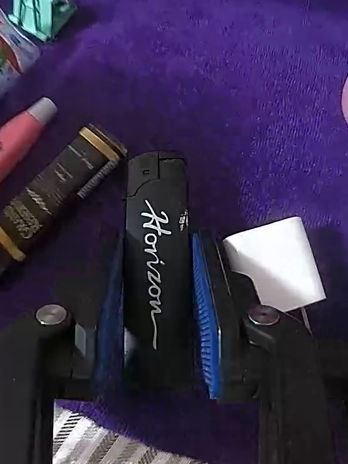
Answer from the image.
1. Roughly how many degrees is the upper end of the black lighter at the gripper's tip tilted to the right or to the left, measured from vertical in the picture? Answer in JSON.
{"direction": "left", "degrees": 1}
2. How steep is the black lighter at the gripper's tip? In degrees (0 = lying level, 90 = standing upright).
2°.
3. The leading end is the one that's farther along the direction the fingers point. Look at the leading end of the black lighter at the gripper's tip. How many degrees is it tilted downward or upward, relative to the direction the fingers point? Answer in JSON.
{"direction": "up", "degrees": 45}
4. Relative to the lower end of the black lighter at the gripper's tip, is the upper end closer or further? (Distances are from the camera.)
Further.
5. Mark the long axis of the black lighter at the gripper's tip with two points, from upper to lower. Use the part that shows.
x=154, y=152 and x=159, y=386
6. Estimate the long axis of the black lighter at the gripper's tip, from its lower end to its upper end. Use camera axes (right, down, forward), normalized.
(-0.04, -0.96, 0.29)
